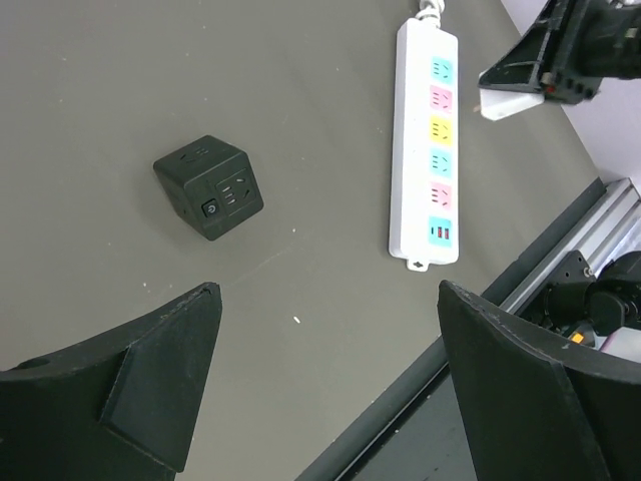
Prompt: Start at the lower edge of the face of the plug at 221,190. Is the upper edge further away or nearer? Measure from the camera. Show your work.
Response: Normal (right, down, forward): [0.66, 0.37, -0.65]
Result: Nearer

